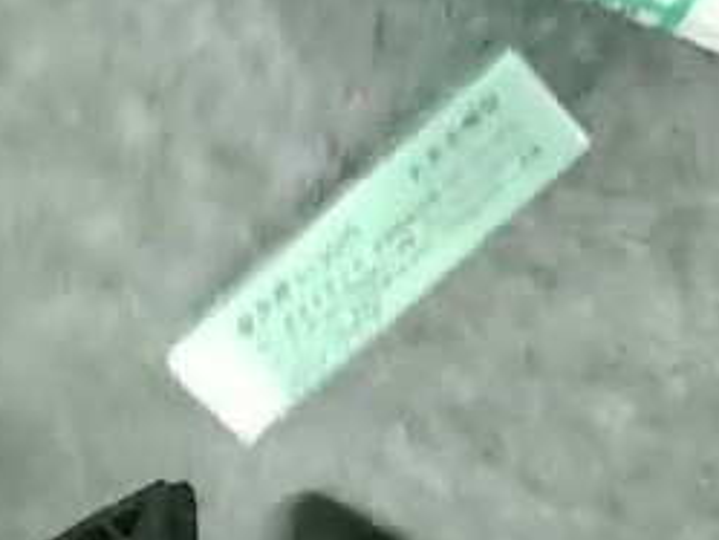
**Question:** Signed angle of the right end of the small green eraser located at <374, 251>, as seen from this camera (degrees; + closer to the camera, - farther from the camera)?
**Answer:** -3

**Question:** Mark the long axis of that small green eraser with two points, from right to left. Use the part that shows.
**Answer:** <553, 91> and <201, 407>

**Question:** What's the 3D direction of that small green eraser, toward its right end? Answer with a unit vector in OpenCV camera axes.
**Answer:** (0.74, -0.67, 0.04)

